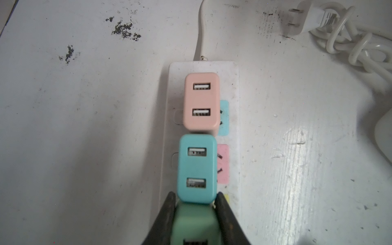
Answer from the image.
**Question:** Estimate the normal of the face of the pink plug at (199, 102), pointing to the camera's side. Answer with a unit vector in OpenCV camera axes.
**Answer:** [-0.10, -0.27, -0.96]

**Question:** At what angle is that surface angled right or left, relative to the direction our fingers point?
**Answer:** 9° left

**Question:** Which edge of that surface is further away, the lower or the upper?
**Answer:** upper

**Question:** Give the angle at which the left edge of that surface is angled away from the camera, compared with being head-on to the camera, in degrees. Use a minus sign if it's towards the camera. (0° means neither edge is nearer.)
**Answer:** 4

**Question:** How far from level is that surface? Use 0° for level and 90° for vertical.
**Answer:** 6°

